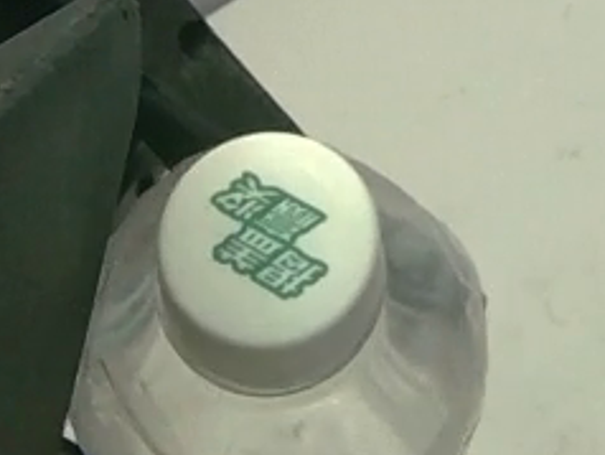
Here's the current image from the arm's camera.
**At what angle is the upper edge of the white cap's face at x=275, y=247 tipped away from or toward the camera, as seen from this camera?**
18° away

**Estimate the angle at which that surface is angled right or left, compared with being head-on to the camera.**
2° left

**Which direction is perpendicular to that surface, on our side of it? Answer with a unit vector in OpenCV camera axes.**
(-0.02, -0.32, -0.95)

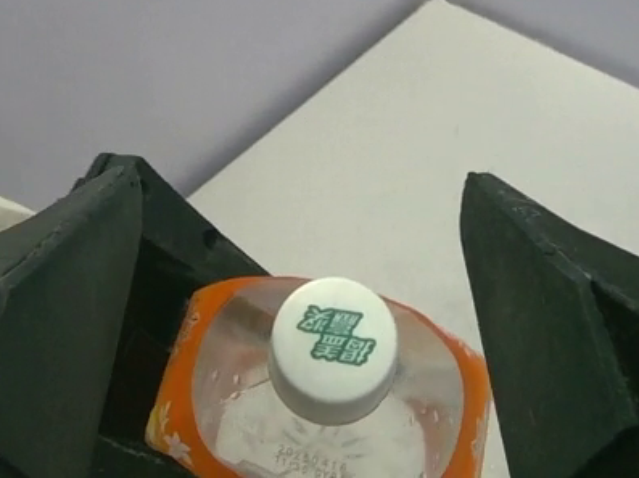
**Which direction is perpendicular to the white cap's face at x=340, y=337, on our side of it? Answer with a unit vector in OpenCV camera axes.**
(-0.10, -0.42, -0.90)

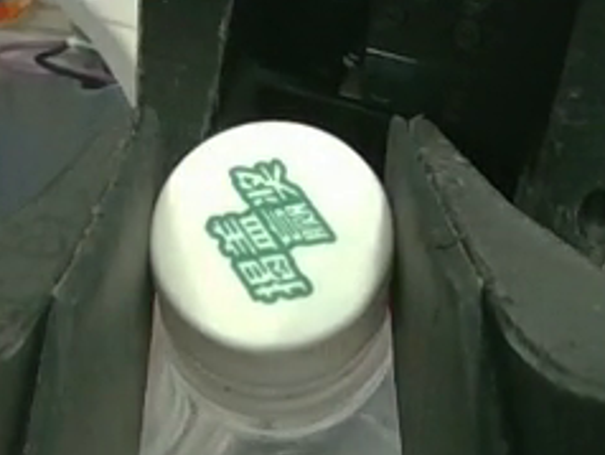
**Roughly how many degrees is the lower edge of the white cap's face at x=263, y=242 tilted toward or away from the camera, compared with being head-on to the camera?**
19° toward

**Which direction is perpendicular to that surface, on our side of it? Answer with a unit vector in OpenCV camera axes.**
(-0.03, -0.34, -0.94)

